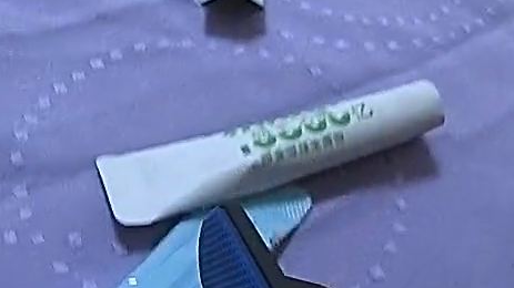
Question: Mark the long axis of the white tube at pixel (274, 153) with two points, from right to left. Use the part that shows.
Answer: (441, 102) and (103, 197)

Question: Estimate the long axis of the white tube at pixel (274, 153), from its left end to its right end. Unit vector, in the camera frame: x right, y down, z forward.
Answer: [0.91, -0.23, 0.33]

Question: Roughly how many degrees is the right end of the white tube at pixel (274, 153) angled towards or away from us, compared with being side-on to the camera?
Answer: 22° away

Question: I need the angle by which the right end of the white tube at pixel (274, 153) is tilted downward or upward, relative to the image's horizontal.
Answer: 16° up

